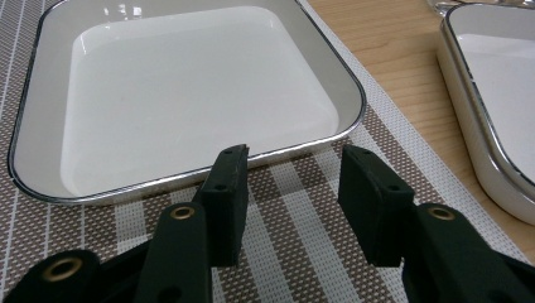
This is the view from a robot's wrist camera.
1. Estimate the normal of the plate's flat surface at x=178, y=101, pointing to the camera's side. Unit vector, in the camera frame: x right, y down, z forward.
[0.04, -0.56, -0.82]
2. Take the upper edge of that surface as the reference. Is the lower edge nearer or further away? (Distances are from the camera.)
Nearer.
